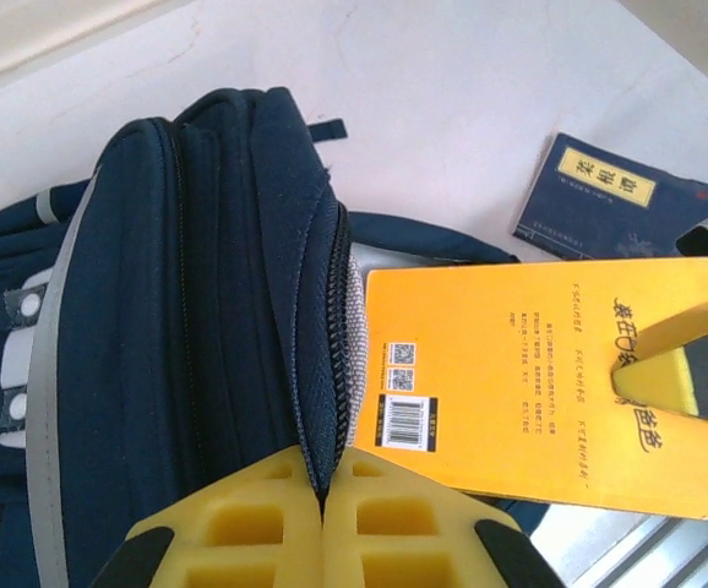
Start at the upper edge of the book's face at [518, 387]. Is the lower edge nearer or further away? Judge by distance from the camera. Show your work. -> Normal (right, down, forward): [-0.33, -0.37, -0.87]
Result: Nearer
